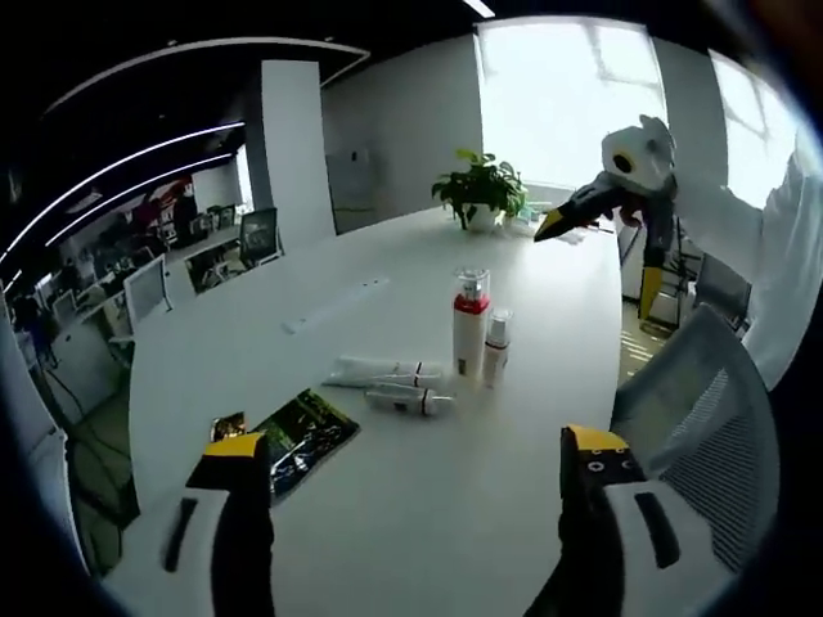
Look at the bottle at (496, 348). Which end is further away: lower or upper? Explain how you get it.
Ends: lower (490, 387); upper (501, 309)
Axis, upper to lower (right, down, forward): (0.06, 0.88, 0.48)
Result: The lower end
